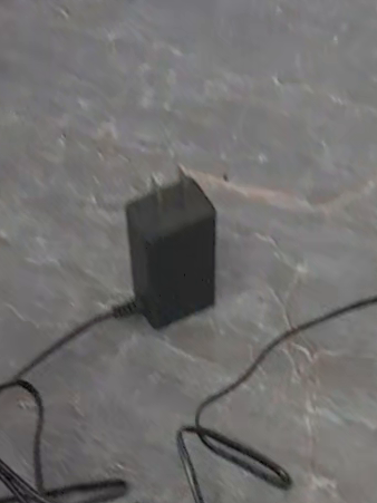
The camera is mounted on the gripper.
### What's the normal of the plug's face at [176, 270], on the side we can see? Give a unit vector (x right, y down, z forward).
x=0.42, y=0.57, z=-0.70

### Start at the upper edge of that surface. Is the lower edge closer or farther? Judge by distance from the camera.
farther

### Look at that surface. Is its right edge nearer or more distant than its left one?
more distant

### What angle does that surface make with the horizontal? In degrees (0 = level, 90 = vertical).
89°

